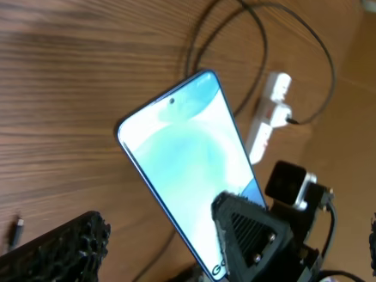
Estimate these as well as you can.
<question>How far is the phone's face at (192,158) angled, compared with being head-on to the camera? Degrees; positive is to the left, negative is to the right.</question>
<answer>-35</answer>
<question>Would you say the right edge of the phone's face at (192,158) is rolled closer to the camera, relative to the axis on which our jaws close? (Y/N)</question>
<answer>N</answer>
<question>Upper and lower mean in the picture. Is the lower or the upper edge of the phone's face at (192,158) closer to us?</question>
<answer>the upper edge</answer>
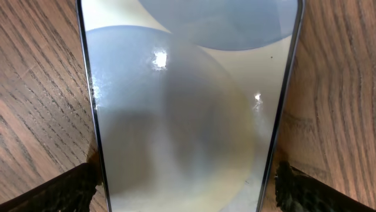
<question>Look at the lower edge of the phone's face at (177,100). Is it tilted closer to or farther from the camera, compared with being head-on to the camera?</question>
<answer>farther from the camera</answer>
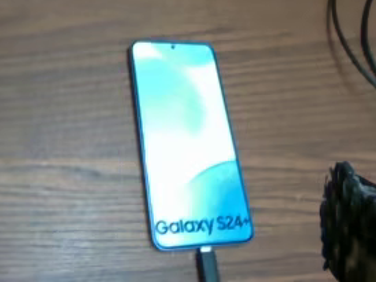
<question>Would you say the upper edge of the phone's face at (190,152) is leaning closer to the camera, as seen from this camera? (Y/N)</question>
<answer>N</answer>
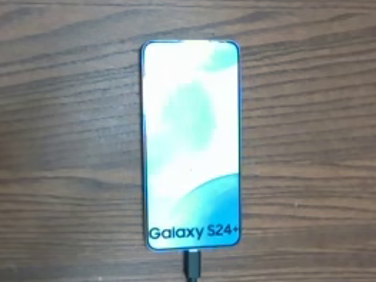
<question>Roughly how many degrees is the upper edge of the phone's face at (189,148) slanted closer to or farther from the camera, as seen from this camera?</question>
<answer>closer to the camera by 3°</answer>
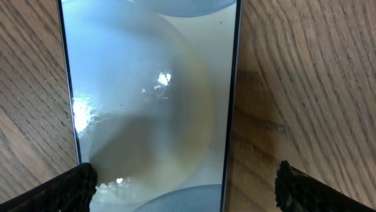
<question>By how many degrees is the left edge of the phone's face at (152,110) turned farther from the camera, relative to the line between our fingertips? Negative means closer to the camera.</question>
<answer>-2</answer>
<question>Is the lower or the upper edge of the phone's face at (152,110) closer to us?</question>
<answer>the upper edge</answer>
